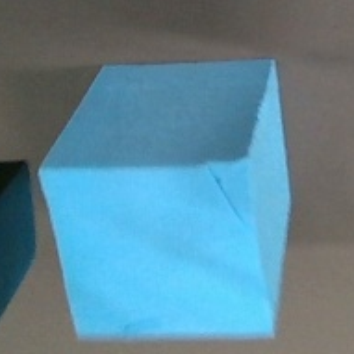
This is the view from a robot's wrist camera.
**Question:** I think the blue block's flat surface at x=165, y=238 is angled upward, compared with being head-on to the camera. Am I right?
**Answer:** No

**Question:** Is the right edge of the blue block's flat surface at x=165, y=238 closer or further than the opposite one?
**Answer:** Closer

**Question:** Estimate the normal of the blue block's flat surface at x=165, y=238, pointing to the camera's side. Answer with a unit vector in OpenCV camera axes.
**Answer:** (-0.21, 0.54, -0.81)

